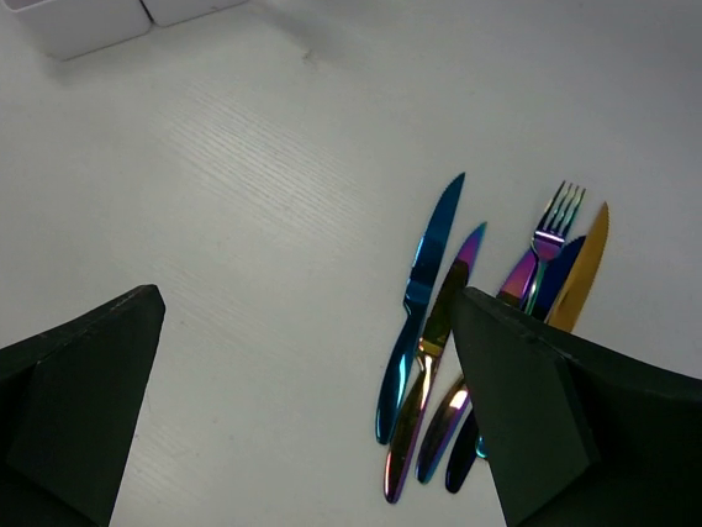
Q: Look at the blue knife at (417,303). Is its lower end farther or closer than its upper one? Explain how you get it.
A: Ends: lower (377,442); upper (454,171)
Axis, upper to lower (right, down, forward): (-0.30, 0.94, -0.17)
Result: Closer
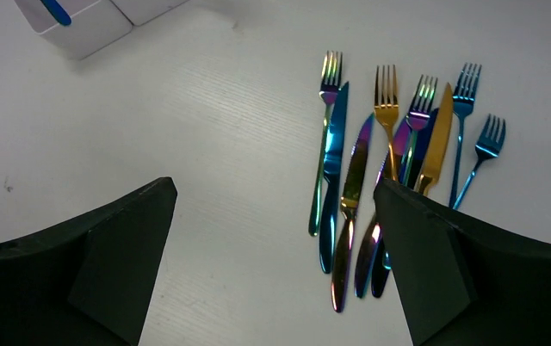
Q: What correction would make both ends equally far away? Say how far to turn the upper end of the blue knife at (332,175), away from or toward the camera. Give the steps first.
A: Ends: upper (340,82); lower (324,273)
Axis, lower to upper (right, down, forward): (0.12, -0.98, 0.13)
Result: Turn it 9° toward the camera
